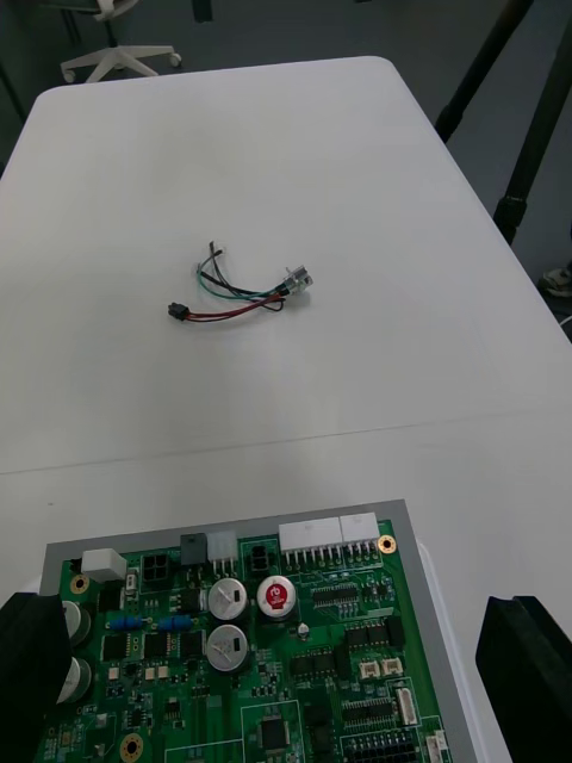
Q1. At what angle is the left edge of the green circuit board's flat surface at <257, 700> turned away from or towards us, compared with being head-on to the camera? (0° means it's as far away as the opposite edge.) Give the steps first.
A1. Normal (right, down, forward): x=-0.05, y=-0.55, z=-0.83
Result: 6° away from us

